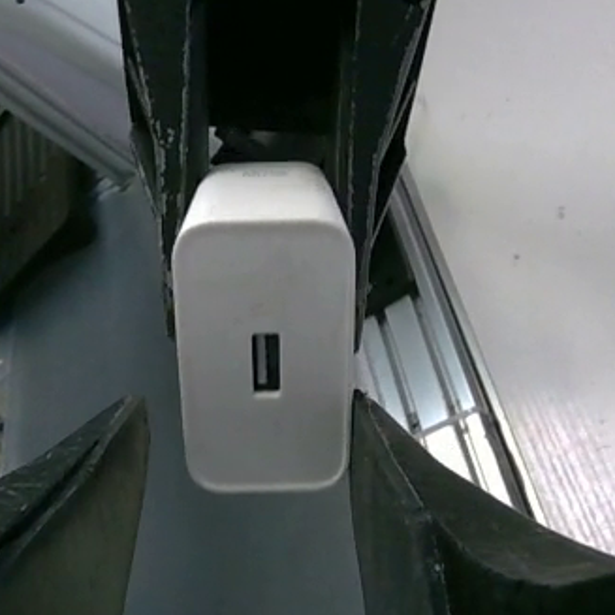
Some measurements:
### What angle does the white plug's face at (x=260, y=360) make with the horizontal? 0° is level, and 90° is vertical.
65°.

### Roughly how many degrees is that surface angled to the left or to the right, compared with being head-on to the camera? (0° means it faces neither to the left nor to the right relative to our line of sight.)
Right by 1°.

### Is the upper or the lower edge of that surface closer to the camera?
Upper.

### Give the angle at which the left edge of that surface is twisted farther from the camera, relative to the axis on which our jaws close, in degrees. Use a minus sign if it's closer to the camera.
-3

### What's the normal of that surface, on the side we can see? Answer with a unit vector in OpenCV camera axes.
x=0.08, y=0.39, z=-0.92

